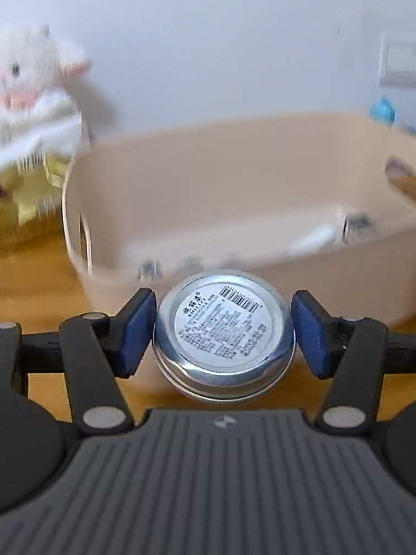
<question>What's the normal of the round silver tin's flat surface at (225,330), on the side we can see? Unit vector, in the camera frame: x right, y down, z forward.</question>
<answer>[-0.06, -0.57, -0.82]</answer>
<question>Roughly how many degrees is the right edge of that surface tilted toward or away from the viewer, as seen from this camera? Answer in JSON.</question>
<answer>{"direction": "toward", "degrees": 2}</answer>
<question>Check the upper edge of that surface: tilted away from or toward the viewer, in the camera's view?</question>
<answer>away</answer>
